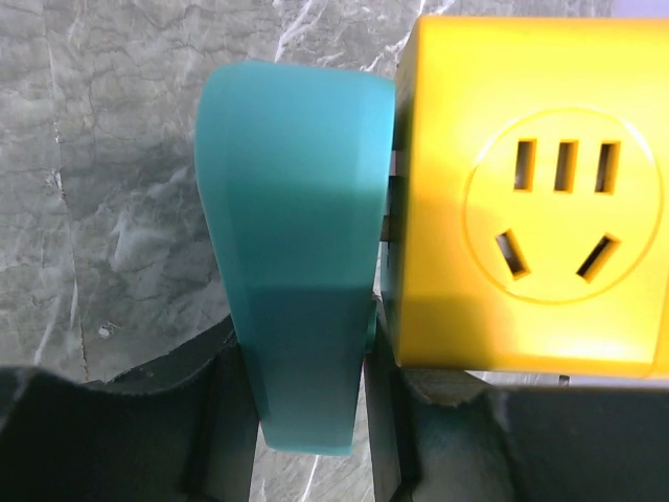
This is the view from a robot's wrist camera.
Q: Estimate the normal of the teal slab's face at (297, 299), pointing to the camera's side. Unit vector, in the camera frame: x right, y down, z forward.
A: (0.02, 0.65, -0.76)
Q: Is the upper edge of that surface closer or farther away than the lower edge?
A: Closer
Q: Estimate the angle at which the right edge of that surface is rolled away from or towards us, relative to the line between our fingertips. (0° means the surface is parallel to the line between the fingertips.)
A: 2° away
